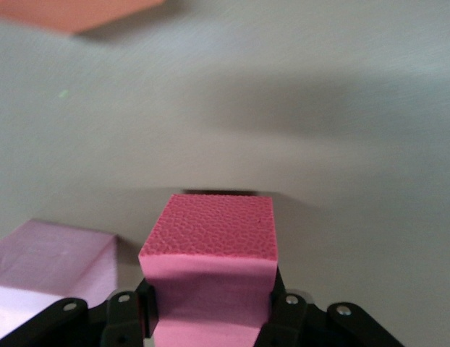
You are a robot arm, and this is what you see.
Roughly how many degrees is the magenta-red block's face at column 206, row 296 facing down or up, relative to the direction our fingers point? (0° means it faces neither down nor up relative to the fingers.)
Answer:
down by 20°
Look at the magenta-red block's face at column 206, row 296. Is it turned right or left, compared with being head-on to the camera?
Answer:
left
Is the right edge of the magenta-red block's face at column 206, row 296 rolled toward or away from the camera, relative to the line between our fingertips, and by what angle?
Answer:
toward by 5°
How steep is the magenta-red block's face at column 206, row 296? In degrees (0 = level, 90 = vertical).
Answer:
4°
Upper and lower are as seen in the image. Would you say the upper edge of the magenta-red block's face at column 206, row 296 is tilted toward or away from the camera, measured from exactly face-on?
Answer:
toward
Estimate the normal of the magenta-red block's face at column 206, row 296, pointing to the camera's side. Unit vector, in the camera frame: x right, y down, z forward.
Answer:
(-0.10, 0.41, -0.91)
